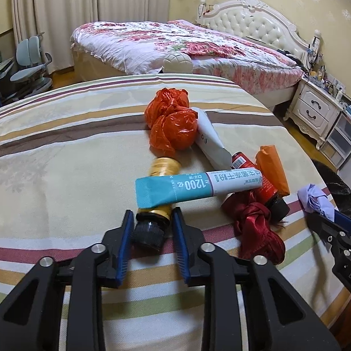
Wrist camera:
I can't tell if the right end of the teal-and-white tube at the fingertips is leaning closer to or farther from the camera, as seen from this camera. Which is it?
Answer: farther
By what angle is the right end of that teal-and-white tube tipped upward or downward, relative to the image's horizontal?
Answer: up by 8°
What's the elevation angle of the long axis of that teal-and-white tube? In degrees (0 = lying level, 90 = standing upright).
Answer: 3°
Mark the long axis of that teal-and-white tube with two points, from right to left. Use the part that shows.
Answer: (x=262, y=176) and (x=136, y=194)
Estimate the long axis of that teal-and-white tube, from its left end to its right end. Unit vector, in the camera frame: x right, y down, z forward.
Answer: x=0.98, y=-0.11, z=0.18
